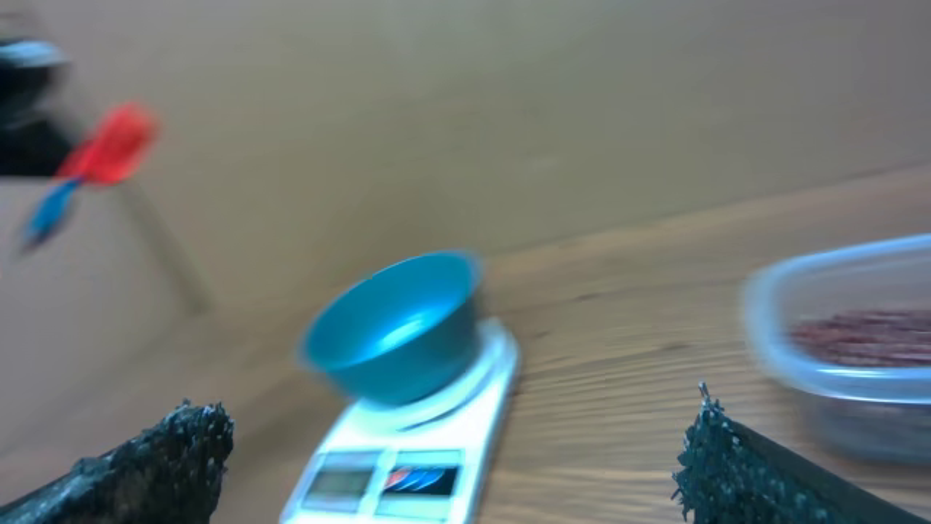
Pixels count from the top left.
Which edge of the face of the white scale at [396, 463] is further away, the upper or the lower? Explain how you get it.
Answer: Normal (right, down, forward): [-0.40, -0.80, -0.46]
Result: upper
